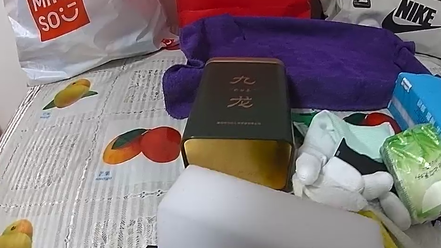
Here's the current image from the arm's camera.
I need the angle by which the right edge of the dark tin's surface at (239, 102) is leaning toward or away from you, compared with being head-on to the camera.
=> 1° toward
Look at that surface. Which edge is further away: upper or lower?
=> upper
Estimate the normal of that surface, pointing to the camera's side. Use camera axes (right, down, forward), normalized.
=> [-0.06, -0.76, -0.64]
